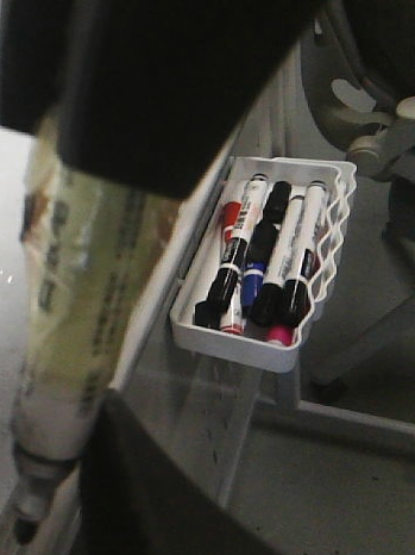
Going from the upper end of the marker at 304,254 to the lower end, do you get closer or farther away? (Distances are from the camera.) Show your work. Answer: Ends: lower 289,326; upper 319,181
Axis, upper to lower (right, down, forward): x=-0.23, y=0.70, z=-0.68
Result: closer
